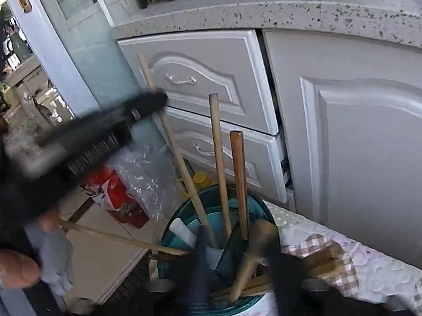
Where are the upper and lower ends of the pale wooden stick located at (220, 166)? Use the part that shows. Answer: (212, 93) and (229, 239)
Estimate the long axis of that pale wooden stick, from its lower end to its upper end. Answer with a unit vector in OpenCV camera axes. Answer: (-0.12, -0.95, -0.30)
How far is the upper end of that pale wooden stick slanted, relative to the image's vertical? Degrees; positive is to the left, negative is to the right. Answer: 7
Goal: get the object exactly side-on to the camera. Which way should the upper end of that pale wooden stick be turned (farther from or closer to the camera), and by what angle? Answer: turn it farther from the camera by 21 degrees
